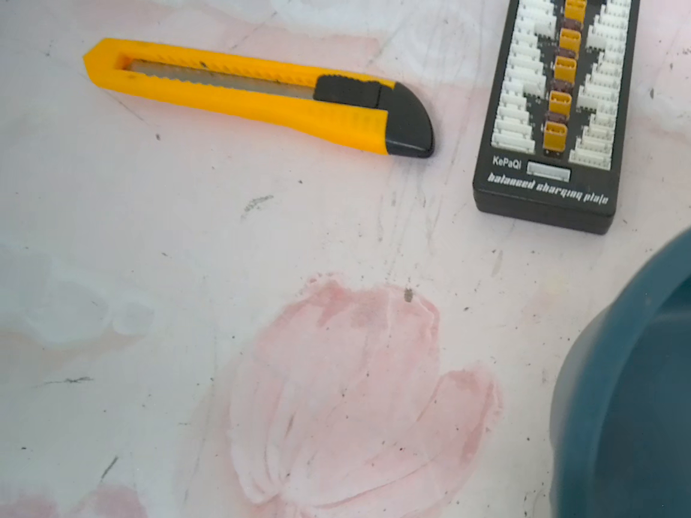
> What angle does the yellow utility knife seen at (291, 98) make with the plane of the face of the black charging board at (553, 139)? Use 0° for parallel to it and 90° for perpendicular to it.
3°
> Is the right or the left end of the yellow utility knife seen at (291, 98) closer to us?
the right end
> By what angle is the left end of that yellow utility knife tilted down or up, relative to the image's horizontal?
12° up
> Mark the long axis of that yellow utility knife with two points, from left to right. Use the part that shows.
(82, 53) and (434, 128)
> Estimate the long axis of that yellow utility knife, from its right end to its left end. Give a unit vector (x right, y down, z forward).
(-0.85, -0.15, 0.51)
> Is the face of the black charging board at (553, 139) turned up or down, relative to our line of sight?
up
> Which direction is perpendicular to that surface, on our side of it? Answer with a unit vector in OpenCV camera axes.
(-0.36, -0.41, -0.83)
